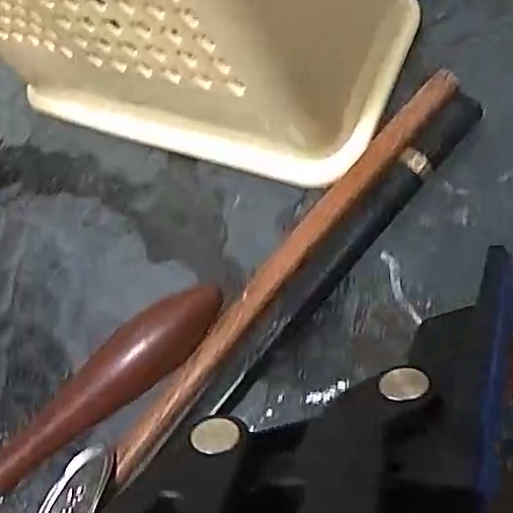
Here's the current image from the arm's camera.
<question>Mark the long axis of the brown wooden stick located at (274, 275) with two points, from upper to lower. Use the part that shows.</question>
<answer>(451, 73) and (112, 480)</answer>
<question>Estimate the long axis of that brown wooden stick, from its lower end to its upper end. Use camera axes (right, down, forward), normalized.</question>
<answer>[0.66, -0.75, -0.03]</answer>
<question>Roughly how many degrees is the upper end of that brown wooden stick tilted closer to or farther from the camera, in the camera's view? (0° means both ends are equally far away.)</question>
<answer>closer by 3 degrees</answer>
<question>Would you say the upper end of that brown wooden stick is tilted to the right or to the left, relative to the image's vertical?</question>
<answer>right</answer>
